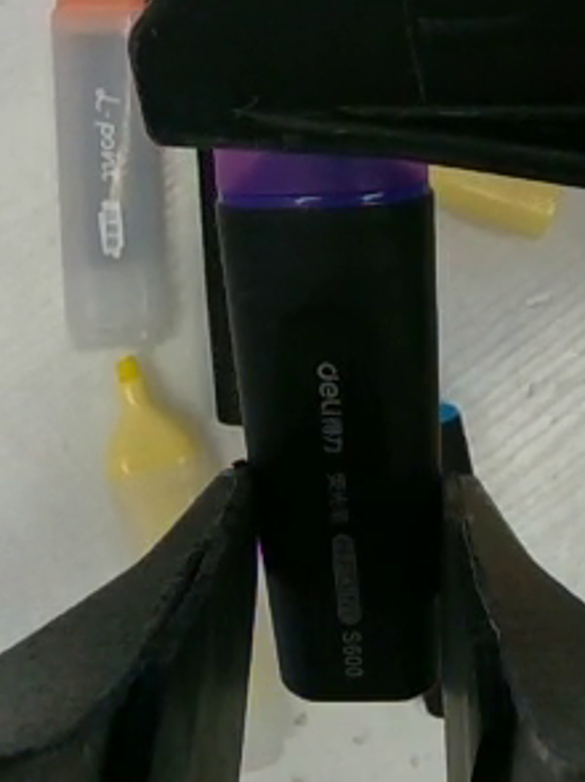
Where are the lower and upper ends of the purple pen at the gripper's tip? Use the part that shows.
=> 363,701 and 324,146
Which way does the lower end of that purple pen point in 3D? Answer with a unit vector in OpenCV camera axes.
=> [0.08, 0.92, 0.37]
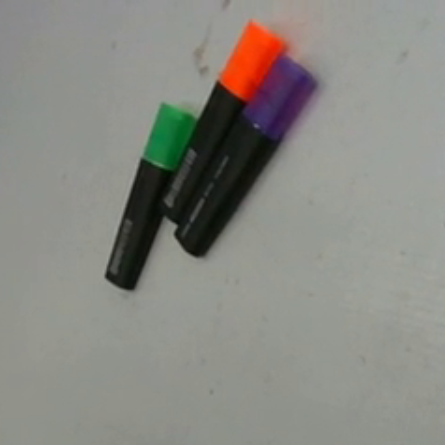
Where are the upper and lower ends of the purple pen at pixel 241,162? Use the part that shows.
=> 299,65 and 187,251
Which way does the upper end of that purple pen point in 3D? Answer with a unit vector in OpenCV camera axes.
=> [0.52, -0.81, -0.27]
